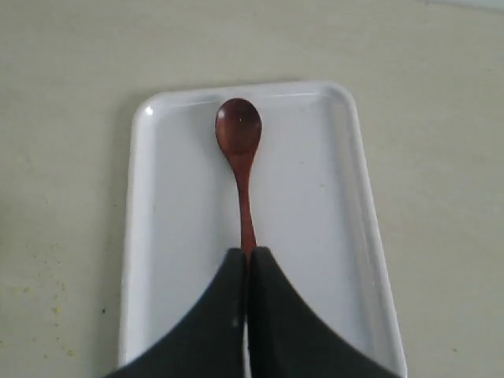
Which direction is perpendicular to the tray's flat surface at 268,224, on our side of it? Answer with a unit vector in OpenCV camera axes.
[-0.06, -0.33, -0.94]
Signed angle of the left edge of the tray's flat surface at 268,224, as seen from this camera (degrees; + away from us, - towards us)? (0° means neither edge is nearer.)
1
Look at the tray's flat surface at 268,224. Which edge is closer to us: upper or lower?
the lower edge
